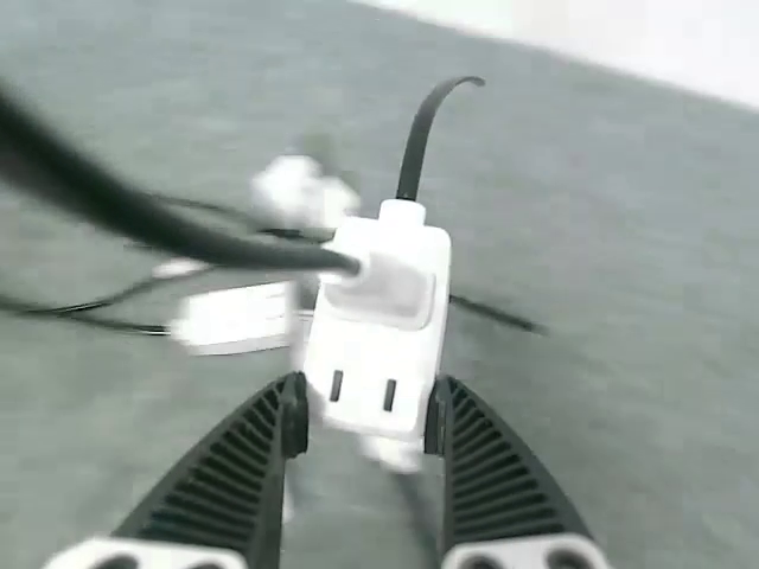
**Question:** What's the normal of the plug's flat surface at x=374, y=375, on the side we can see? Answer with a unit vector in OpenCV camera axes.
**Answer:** x=-0.08, y=-0.27, z=-0.96

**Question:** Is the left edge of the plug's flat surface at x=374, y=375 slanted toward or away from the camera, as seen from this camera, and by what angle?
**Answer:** away by 5°

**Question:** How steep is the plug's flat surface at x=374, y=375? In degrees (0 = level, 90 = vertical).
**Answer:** 17°

